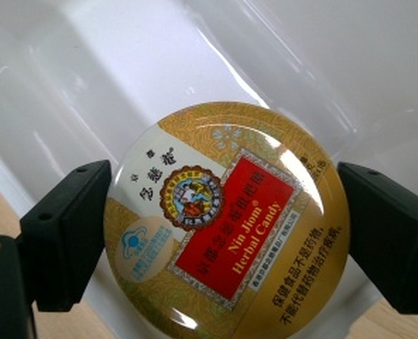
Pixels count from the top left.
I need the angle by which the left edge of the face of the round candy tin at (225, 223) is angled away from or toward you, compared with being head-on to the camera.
toward me by 4 degrees
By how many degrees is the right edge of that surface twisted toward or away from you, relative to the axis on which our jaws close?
toward me by 2 degrees
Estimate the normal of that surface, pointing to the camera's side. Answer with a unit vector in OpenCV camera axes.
x=0.01, y=-0.04, z=-1.00
